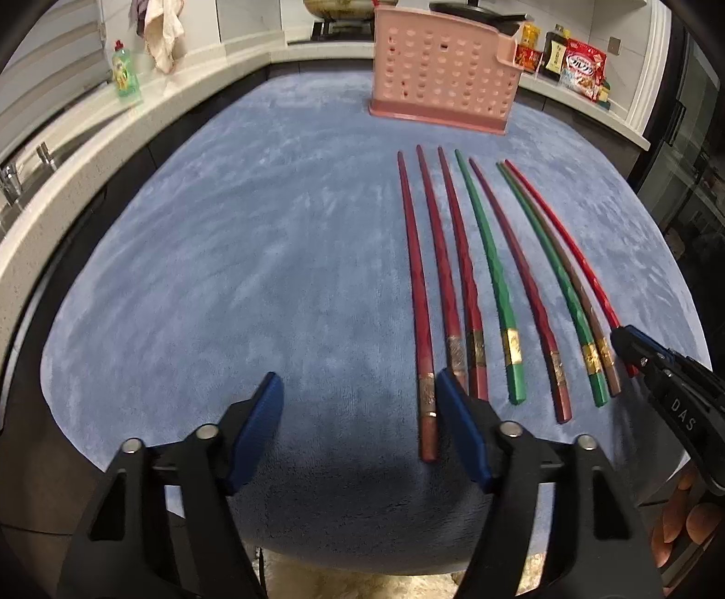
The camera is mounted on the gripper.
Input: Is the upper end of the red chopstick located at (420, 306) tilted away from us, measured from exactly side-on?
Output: Yes.
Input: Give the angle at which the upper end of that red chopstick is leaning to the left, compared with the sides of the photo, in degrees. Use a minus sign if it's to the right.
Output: 5
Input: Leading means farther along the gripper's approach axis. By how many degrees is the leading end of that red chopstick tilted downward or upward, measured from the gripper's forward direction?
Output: Up by 42 deg.
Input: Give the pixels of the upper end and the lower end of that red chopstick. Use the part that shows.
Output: (399, 151) and (428, 462)
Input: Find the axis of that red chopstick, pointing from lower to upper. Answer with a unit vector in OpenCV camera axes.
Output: [0.03, -0.84, 0.54]
